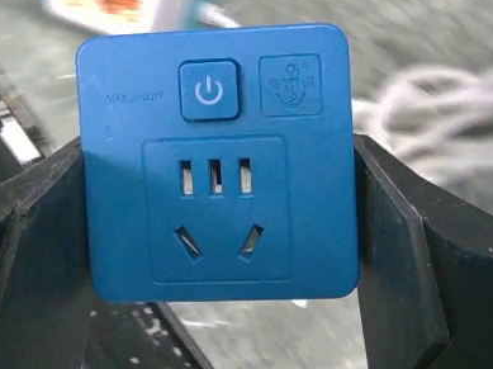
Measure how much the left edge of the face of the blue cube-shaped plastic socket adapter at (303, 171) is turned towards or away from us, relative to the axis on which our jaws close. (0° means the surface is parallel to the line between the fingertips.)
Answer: 1° away
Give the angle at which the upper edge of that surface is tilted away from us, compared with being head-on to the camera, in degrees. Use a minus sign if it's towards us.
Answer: -8
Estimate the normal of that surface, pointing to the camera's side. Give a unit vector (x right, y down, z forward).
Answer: [-0.04, 0.15, -0.99]
